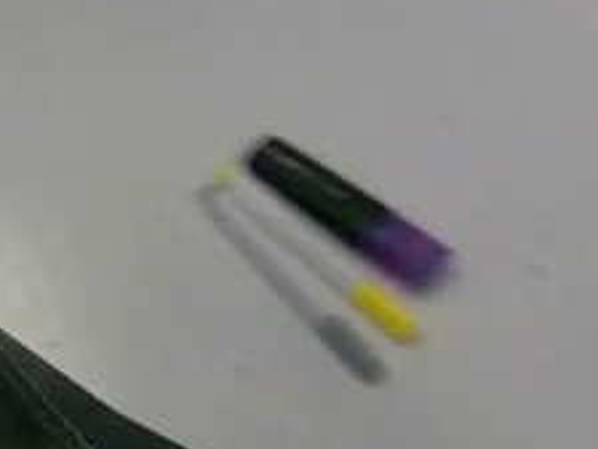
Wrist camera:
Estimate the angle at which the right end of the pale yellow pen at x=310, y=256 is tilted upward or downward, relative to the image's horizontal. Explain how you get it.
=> Ends: right x=418, y=339; left x=209, y=180
Result: Down by 37 deg
